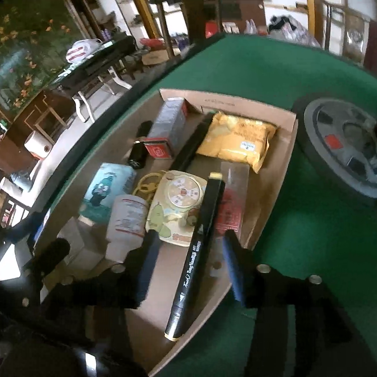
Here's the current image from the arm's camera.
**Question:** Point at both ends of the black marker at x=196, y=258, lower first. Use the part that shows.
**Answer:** x=172, y=341 and x=217, y=172

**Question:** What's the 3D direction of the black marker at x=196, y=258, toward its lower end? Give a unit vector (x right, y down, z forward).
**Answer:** x=-0.26, y=0.93, z=-0.28

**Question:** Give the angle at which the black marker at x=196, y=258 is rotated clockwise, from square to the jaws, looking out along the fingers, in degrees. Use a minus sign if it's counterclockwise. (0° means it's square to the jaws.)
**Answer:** 17

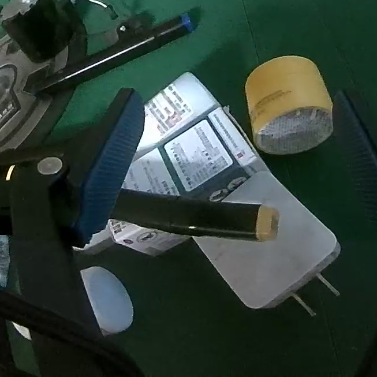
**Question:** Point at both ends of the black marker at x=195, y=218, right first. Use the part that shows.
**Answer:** x=279, y=225 and x=112, y=203

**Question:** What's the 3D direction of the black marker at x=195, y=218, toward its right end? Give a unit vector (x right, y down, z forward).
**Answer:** x=0.84, y=0.07, z=-0.54

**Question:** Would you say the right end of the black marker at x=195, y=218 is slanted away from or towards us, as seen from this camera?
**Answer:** Towards us

